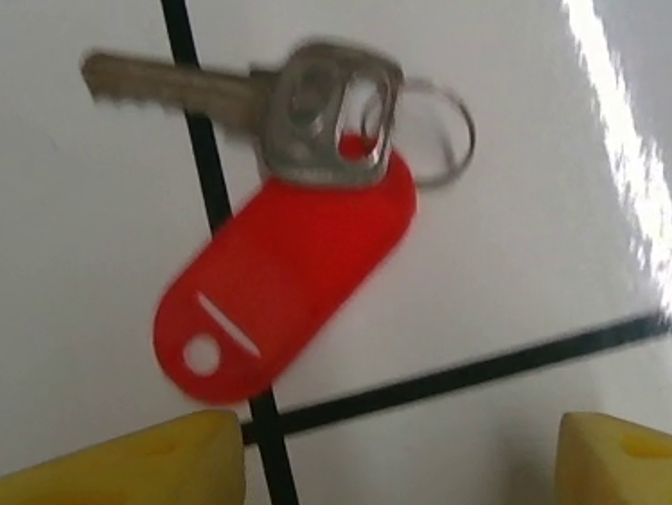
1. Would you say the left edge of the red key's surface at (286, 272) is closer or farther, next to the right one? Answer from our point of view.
farther
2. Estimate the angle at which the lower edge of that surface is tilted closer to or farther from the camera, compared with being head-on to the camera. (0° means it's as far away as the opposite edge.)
1 degree closer
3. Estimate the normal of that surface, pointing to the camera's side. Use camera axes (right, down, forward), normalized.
[-0.10, -0.05, -0.99]
